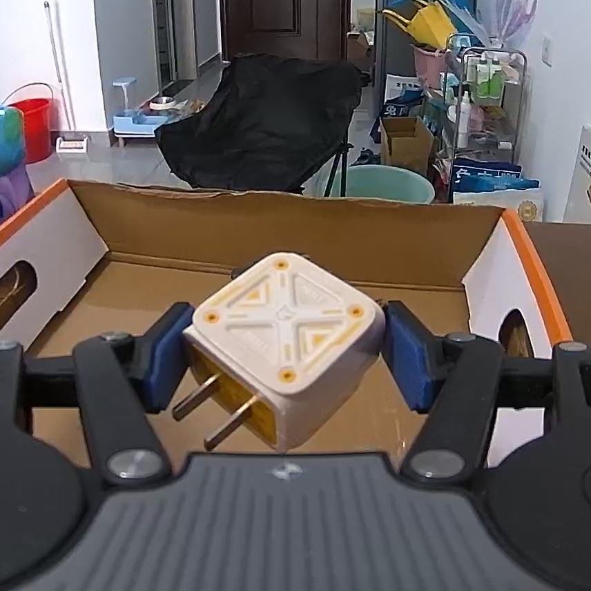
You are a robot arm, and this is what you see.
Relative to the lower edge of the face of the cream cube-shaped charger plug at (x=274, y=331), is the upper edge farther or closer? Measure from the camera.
Farther
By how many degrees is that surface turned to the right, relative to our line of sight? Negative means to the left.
-2
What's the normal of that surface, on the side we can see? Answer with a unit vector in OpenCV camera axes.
[0.00, -0.68, -0.74]
